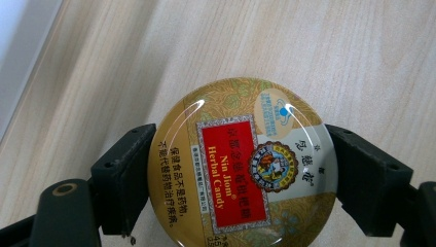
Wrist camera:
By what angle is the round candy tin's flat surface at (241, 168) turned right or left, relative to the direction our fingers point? 0°
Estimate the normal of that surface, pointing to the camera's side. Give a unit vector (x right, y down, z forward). (0.00, -0.09, -1.00)
